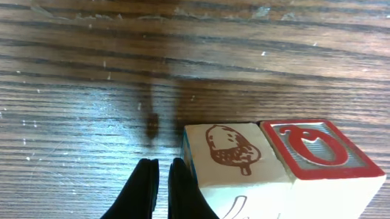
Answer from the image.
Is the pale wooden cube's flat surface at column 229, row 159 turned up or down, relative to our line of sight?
up
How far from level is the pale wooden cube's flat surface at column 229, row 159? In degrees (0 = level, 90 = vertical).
88°
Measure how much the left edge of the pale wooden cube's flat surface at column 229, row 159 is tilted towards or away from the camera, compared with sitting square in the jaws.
away from the camera by 2°
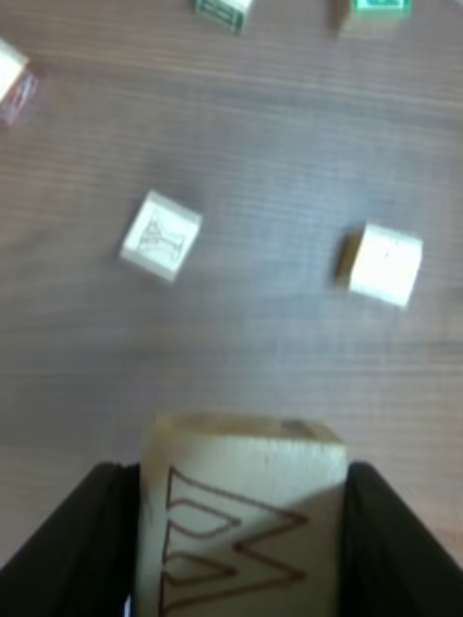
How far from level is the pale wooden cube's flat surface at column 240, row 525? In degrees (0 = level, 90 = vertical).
5°
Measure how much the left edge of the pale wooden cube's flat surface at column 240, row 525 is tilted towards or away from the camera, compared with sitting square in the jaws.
towards the camera by 2°
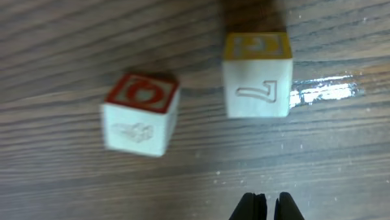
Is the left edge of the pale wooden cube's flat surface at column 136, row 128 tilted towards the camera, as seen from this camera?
no
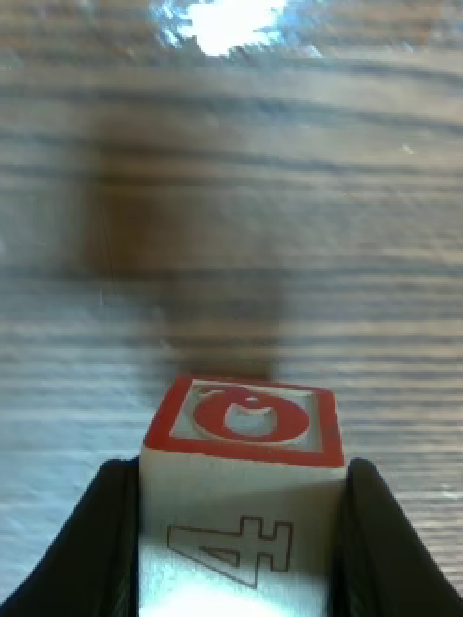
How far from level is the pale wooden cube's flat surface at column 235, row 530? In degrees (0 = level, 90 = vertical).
12°
